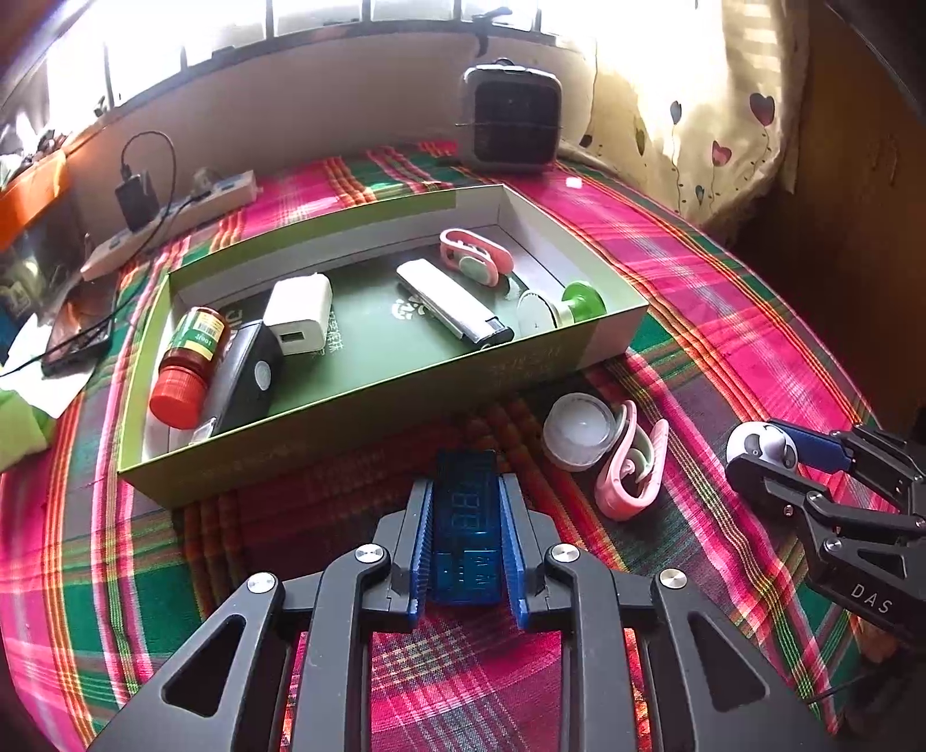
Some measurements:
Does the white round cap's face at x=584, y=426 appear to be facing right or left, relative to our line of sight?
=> Right.
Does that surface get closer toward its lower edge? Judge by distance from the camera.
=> Yes.
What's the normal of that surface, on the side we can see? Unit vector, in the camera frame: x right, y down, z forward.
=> x=0.08, y=-0.63, z=-0.78
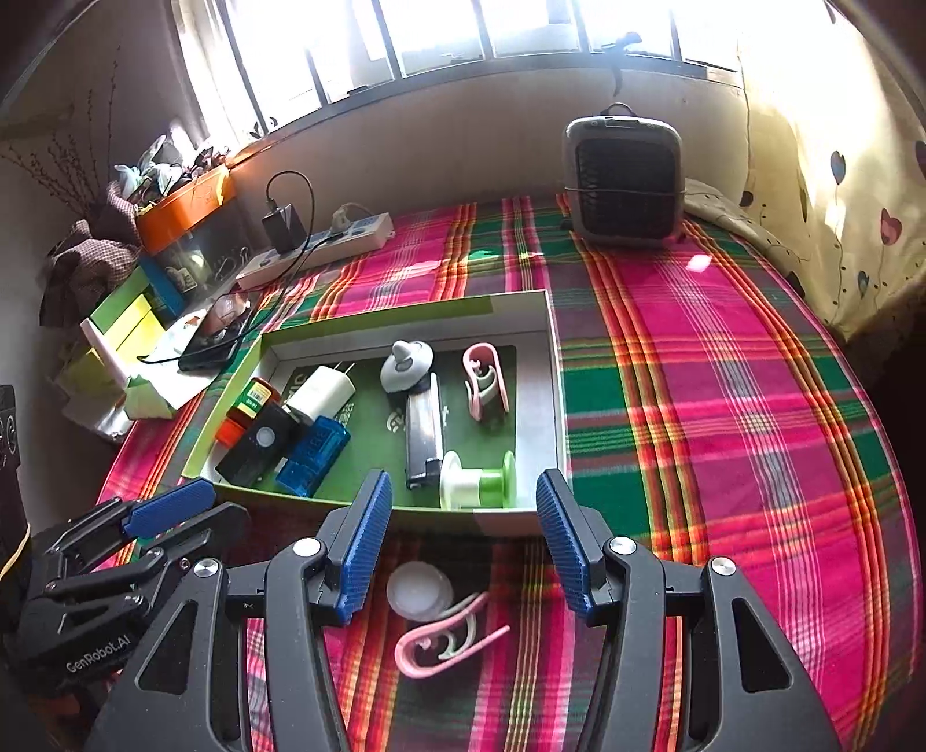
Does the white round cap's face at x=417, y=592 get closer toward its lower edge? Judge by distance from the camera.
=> Yes.
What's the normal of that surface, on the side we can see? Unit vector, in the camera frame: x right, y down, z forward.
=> x=-0.18, y=-0.67, z=-0.72
